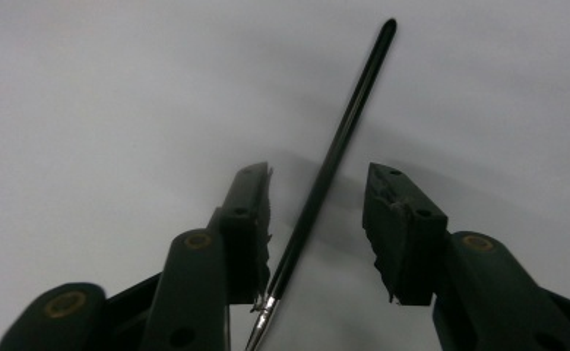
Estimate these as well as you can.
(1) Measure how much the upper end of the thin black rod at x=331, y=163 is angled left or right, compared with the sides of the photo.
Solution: 23 degrees right.
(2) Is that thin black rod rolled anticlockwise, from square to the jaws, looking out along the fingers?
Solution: Nope.
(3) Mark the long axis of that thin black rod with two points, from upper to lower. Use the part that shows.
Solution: x=393, y=19 and x=273, y=297
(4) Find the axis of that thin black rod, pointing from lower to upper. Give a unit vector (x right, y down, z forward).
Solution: [0.40, -0.91, 0.04]
